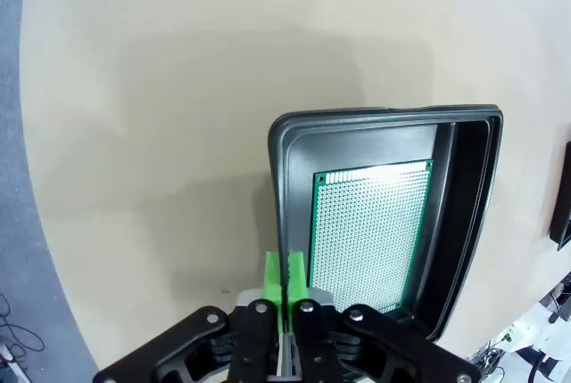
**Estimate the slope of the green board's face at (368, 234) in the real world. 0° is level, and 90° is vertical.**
6°

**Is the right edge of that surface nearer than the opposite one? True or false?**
false

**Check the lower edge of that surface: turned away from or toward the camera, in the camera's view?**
away

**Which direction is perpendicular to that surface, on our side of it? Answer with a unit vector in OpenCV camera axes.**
x=0.30, y=0.41, z=-0.86

